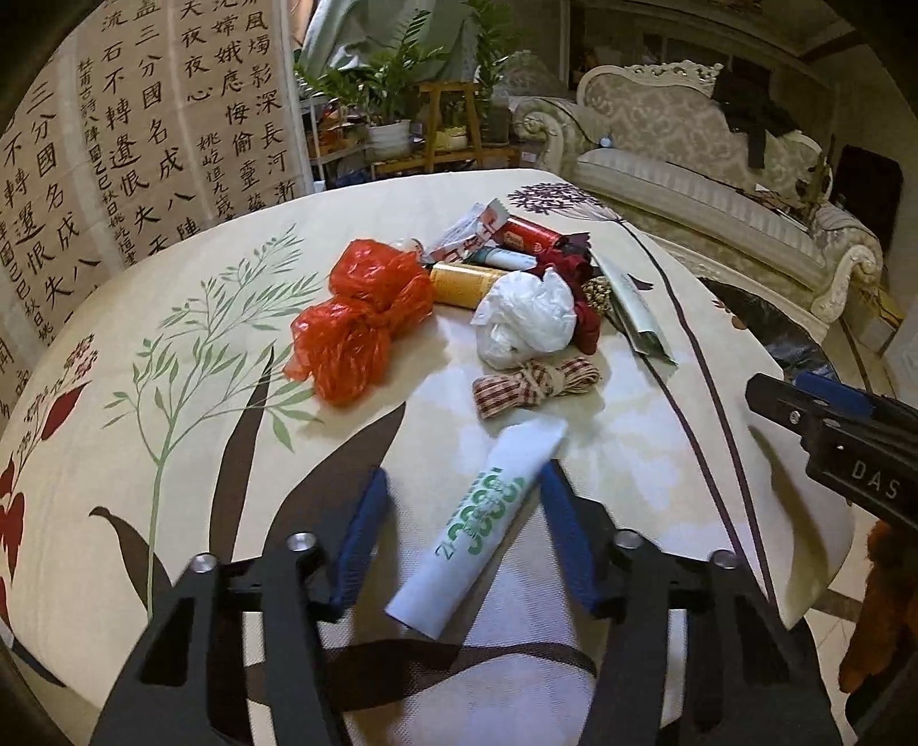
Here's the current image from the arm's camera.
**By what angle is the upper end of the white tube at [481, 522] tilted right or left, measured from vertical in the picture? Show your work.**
Ends: upper [546, 409]; lower [409, 629]
Result: 32° right

